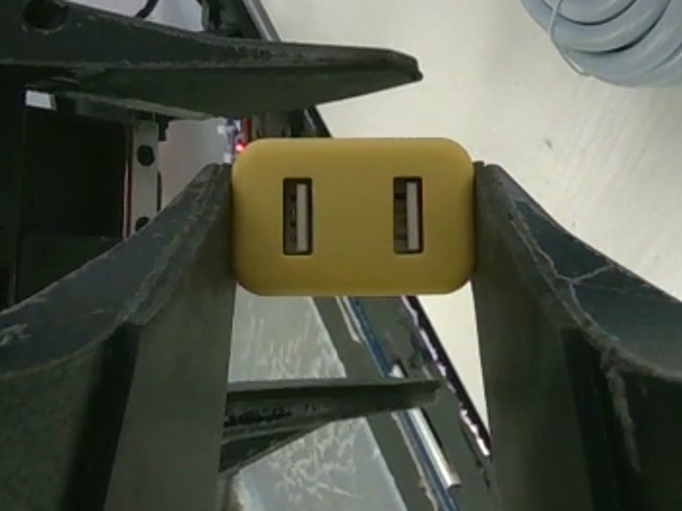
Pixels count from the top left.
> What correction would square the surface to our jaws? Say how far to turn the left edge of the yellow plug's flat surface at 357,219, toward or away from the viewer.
turn it away from the viewer by 1 degree
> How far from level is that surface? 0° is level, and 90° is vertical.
67 degrees
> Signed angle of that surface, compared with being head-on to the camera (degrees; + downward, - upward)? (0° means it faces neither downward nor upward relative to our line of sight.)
5
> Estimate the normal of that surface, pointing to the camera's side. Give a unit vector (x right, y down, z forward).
[-0.01, 0.13, -0.99]
